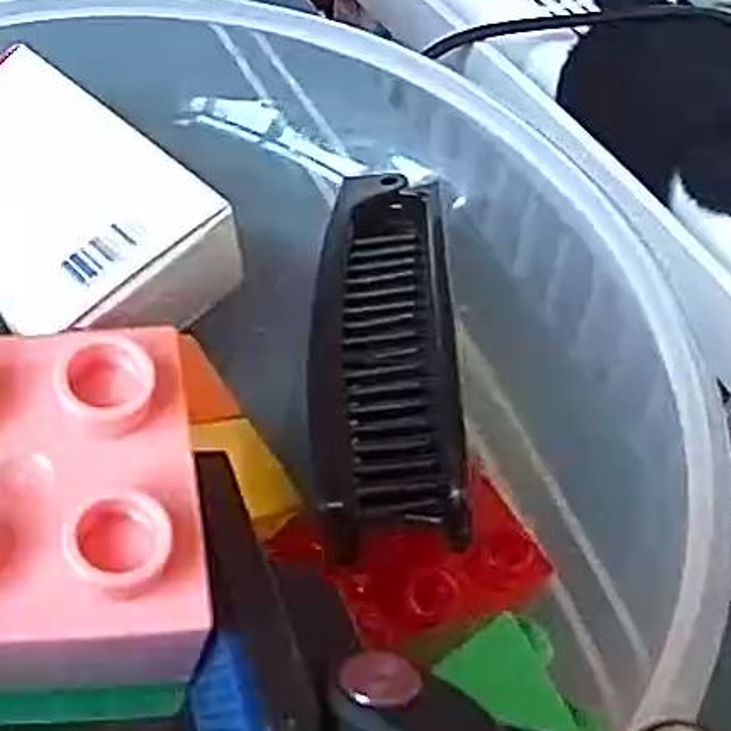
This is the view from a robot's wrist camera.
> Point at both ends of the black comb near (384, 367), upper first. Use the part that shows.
(374, 176) and (386, 558)
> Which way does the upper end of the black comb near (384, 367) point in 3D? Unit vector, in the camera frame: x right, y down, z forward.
[-0.02, -0.67, 0.74]
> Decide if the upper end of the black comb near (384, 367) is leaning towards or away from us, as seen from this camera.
Away
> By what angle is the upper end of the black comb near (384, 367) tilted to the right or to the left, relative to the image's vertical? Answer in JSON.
{"direction": "left", "degrees": 2}
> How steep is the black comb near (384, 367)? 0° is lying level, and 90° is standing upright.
9°
